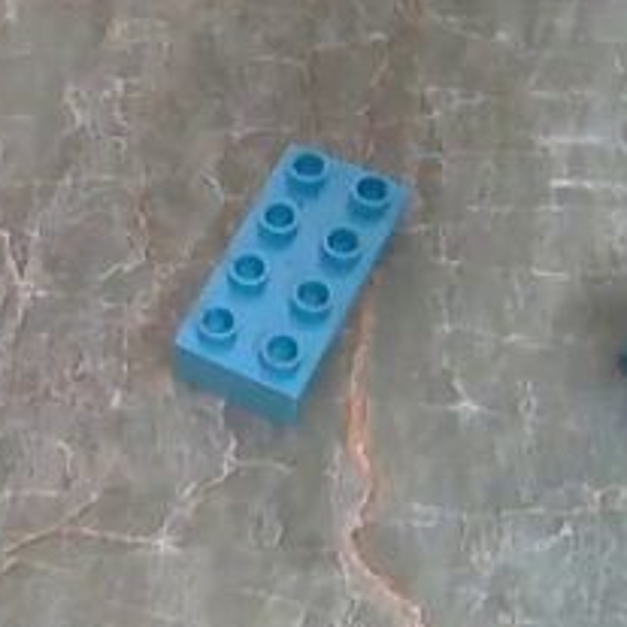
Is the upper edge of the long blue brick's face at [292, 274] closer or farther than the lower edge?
farther
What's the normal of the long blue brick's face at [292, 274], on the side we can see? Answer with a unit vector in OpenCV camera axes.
x=0.11, y=-0.46, z=-0.88
